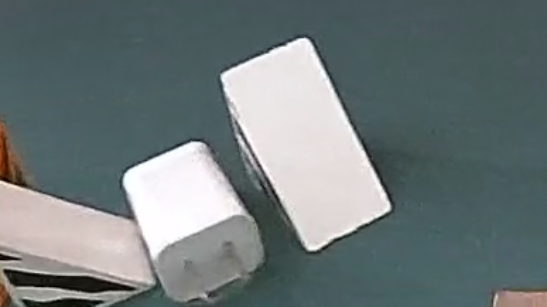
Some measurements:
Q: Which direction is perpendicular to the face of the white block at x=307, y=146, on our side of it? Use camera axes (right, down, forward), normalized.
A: (0.07, -0.13, -0.99)
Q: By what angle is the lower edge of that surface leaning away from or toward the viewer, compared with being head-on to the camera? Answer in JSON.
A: {"direction": "toward", "degrees": 8}
